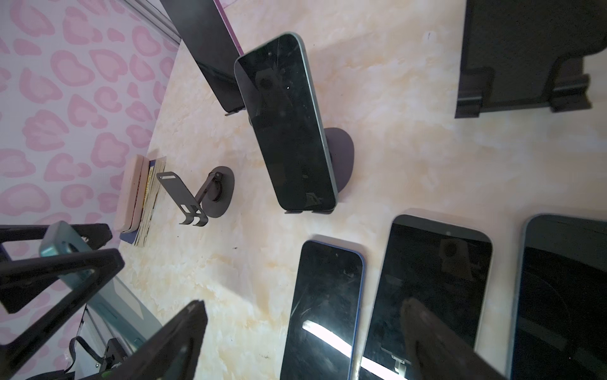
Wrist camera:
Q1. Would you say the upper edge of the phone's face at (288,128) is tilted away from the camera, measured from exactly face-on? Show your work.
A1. Normal (right, down, forward): [-0.43, 0.45, -0.78]
Result: Nope

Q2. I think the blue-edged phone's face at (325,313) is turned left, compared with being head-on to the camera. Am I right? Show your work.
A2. Normal (right, down, forward): [-0.54, -0.20, -0.82]
Result: Yep

